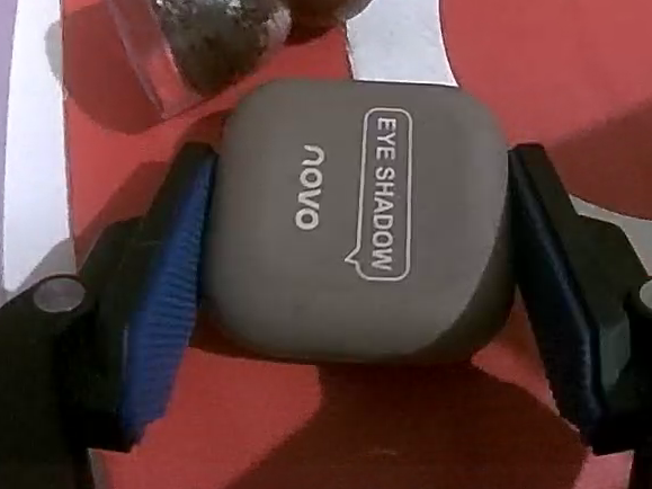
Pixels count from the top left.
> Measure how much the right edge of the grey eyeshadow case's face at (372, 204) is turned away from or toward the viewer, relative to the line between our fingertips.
Away by 3°.
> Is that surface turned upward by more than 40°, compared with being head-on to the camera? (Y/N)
N
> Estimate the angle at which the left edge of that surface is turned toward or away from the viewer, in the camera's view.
Toward by 5°.
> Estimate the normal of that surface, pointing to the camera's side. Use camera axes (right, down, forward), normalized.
[0.02, -0.35, -0.93]
